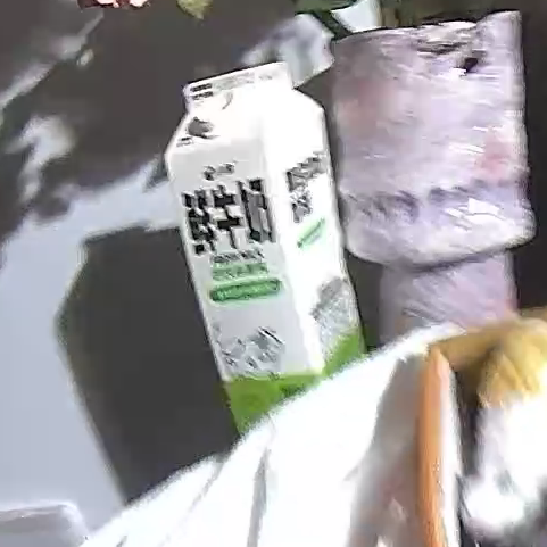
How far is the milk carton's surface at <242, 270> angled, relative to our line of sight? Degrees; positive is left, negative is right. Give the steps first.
Normal (right, down, forward): x=-0.40, y=0.36, z=-0.84
Result: 27
